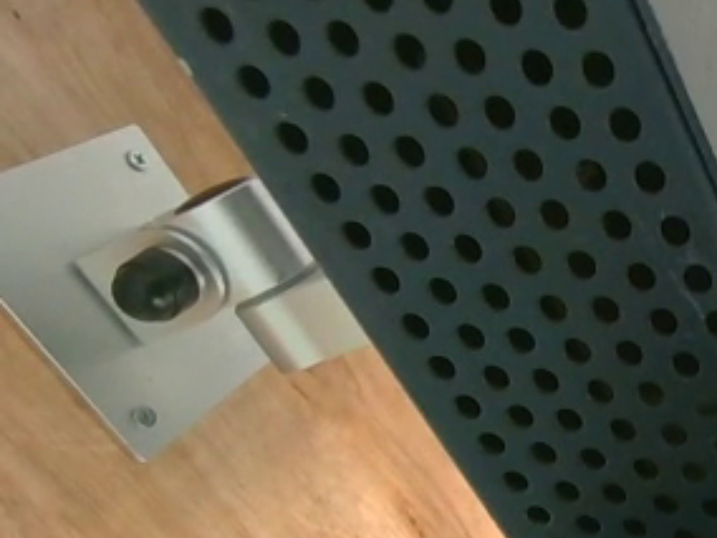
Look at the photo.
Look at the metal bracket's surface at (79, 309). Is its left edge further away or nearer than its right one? Nearer.
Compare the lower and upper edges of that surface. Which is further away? Upper.
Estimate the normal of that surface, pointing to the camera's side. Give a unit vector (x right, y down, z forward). (0.73, -0.34, -0.60)
